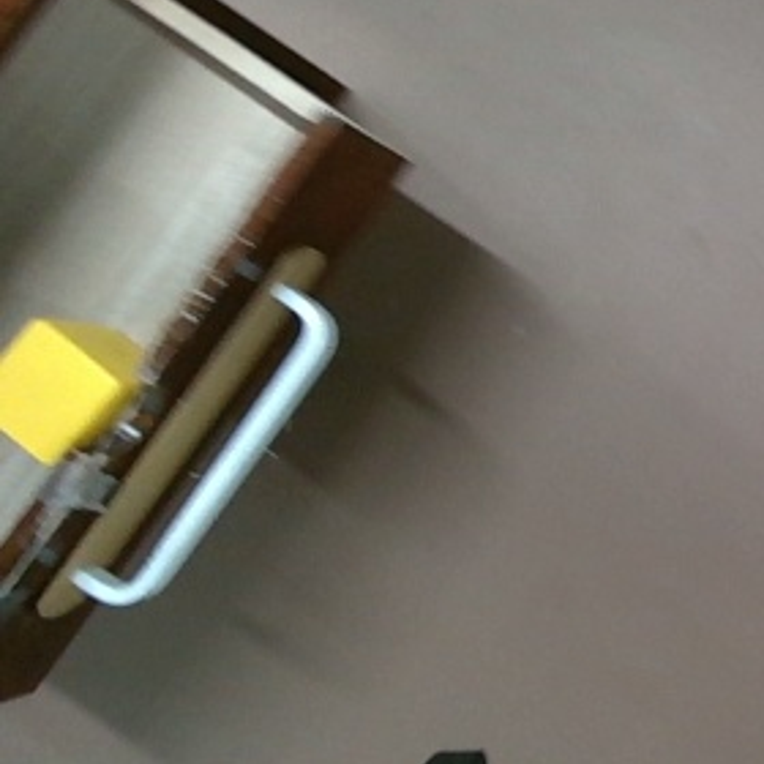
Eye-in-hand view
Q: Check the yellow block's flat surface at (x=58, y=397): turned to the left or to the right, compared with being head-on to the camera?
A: to the left
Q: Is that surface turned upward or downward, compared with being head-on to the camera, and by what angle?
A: upward by 5°
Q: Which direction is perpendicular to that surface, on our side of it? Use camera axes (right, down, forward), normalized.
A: x=-0.45, y=-0.08, z=-0.89
